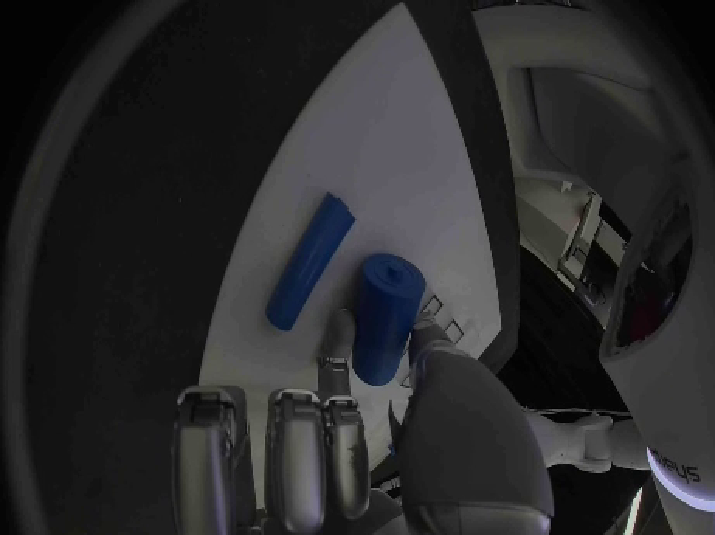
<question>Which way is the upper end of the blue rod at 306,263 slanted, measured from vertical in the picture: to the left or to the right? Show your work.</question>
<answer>Ends: upper 343,202; lower 274,326
Result: Right</answer>
